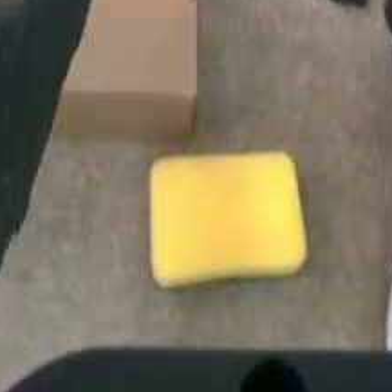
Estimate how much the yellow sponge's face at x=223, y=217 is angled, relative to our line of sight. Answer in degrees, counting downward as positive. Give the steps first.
Normal (right, down, forward): [0.09, -0.31, -0.95]
Result: -16

